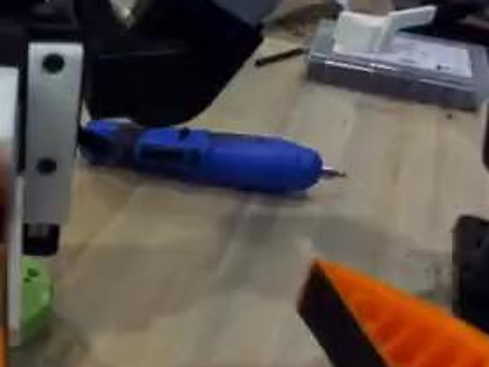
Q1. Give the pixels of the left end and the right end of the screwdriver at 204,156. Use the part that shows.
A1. 77,139 and 345,175

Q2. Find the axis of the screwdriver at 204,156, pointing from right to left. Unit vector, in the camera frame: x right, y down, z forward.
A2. [-0.98, -0.17, -0.11]

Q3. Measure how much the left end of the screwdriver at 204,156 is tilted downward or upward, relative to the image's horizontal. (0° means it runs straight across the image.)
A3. up by 8 degrees

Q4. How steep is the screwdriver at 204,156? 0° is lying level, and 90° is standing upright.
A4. 2 degrees

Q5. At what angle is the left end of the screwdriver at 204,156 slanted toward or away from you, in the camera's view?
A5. toward by 3 degrees

